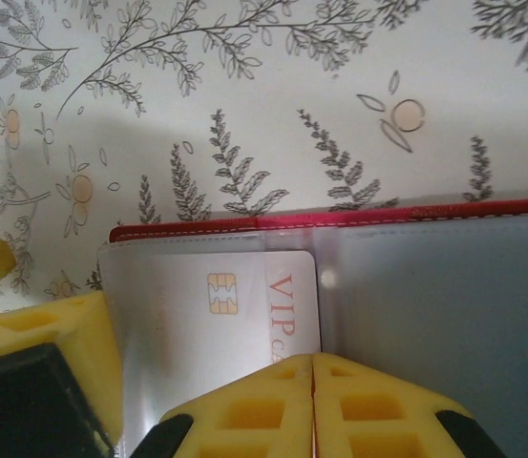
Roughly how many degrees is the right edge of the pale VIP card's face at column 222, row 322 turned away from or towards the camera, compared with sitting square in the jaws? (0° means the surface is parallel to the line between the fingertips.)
24° towards.

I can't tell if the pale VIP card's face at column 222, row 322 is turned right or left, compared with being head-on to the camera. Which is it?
Left.

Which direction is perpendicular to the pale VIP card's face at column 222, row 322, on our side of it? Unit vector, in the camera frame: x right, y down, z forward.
x=-0.51, y=0.06, z=-0.86

